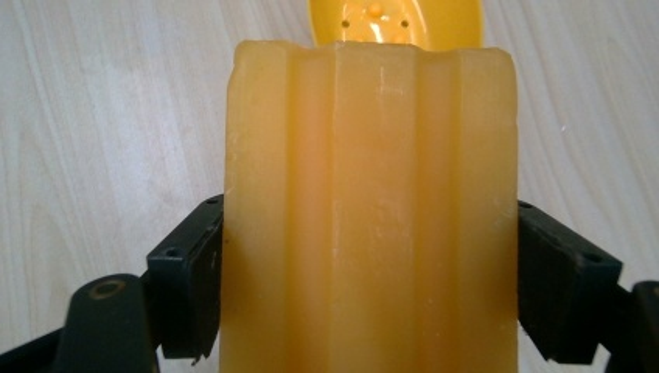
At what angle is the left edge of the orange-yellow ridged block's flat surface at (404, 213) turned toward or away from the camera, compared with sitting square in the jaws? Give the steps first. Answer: Normal (right, down, forward): [0.09, -0.03, -1.00]
Line between the fingertips: [1.00, 0.01, 0.01]
Result: 5° toward the camera
